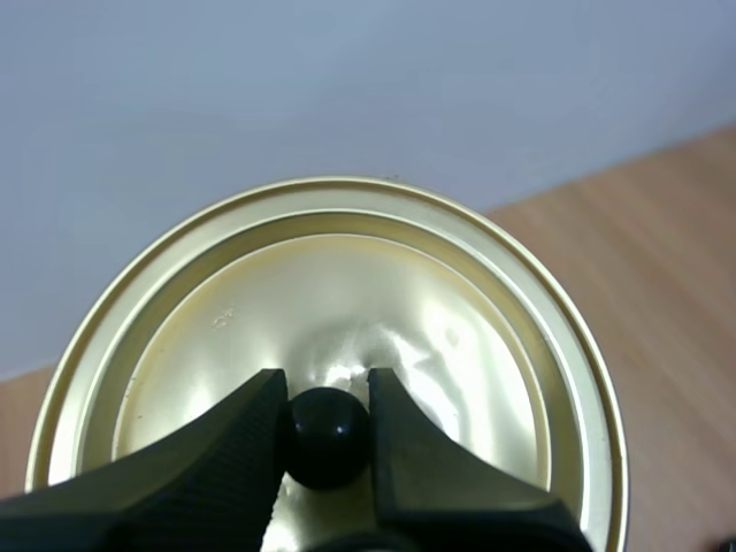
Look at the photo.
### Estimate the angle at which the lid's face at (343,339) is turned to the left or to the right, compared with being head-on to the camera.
4 degrees left

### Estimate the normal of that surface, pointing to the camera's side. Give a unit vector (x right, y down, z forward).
[-0.01, -0.27, -0.96]

